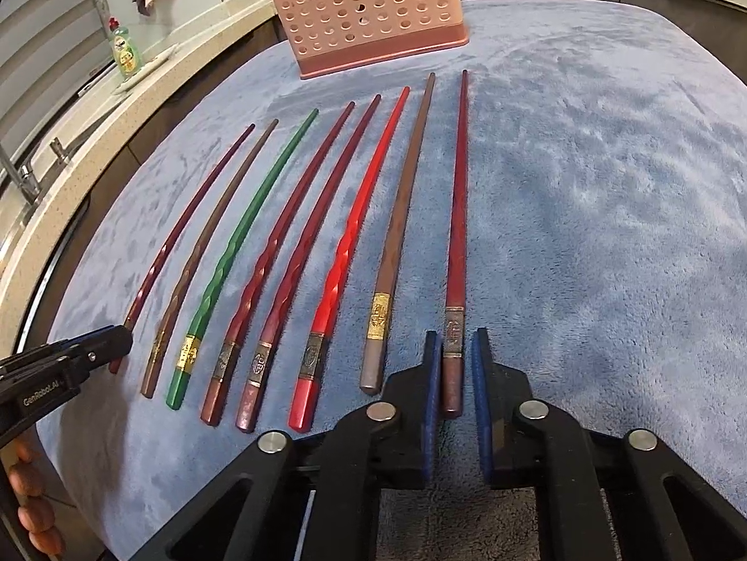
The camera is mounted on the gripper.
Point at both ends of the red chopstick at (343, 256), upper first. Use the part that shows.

(408, 87) and (297, 431)

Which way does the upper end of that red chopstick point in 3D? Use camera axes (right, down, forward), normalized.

[0.21, -0.84, 0.50]

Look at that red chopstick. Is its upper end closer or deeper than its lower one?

Deeper

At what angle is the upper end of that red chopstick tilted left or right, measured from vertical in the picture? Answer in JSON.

{"direction": "right", "degrees": 18}

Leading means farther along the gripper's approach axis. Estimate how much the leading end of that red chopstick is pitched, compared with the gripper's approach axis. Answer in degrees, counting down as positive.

-39

